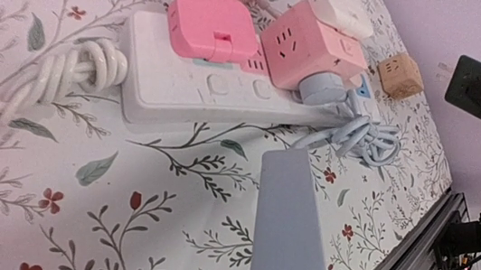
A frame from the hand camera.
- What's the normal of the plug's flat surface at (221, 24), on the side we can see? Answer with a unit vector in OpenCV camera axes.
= (0.56, -0.34, -0.75)
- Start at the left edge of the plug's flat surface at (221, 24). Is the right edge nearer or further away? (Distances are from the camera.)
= Further away
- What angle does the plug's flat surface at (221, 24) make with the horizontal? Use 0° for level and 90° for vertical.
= 1°
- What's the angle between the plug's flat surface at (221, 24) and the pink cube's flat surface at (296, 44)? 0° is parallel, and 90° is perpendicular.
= 86°
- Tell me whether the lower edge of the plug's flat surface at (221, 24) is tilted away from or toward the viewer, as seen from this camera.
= Toward
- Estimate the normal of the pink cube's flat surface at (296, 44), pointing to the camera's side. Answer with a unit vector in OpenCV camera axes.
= (-0.75, 0.01, -0.66)
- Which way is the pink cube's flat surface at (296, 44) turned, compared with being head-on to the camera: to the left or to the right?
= Left
